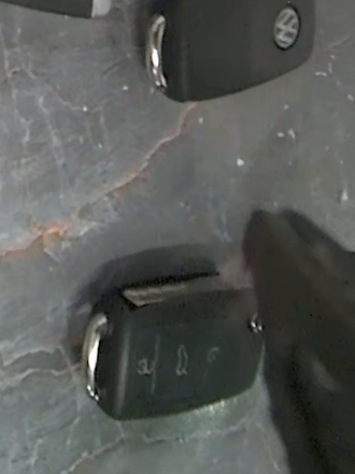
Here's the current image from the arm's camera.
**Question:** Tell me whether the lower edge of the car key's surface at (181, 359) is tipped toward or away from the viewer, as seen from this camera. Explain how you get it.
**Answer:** Normal (right, down, forward): x=0.71, y=0.38, z=-0.59
Result: Away

